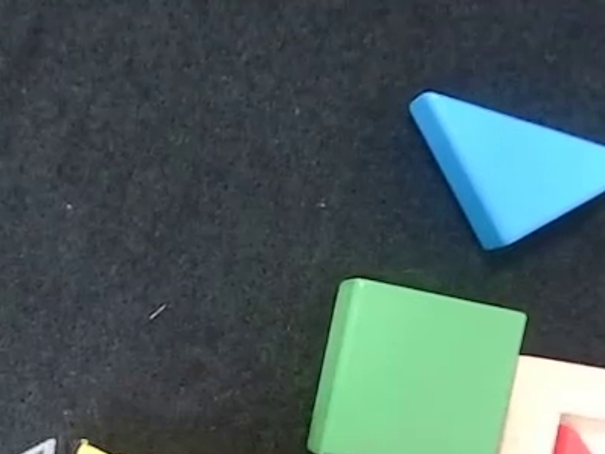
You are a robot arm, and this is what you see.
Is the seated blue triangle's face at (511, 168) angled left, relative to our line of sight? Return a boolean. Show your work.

Normal (right, down, forward): (0.28, -0.19, -0.94)
Result: False

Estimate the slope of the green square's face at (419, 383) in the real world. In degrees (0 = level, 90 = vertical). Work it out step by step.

Normal (right, down, forward): (0.29, -0.16, -0.94)
Up: (0.30, -0.18, -0.94)
Result: 1°.

